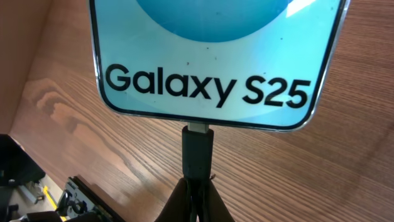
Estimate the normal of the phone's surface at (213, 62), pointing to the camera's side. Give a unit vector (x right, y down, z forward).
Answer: [-0.13, 0.34, -0.93]
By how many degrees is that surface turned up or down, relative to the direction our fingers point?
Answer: Up by 4°.
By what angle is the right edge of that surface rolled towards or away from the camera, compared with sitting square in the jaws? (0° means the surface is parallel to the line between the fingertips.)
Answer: Towards the camera by 8°.
